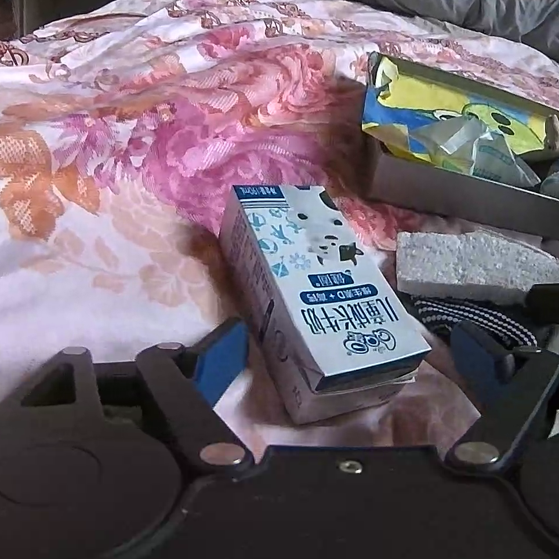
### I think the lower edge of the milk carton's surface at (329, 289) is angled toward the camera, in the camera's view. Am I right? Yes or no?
yes

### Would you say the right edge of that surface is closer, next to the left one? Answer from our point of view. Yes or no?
no

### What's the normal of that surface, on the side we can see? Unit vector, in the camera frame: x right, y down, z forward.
x=0.23, y=-0.69, z=-0.68

